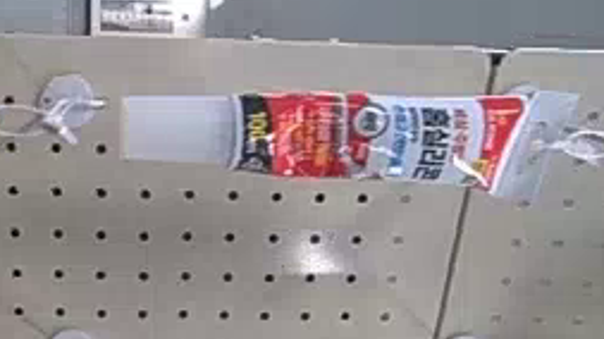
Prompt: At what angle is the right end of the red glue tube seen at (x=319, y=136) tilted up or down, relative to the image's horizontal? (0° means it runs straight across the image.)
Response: down by 2°

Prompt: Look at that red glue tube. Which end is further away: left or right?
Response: right

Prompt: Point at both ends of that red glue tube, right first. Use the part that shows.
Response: (x=568, y=146) and (x=123, y=128)

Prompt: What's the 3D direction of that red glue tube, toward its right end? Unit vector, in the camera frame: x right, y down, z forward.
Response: (0.94, 0.05, 0.33)

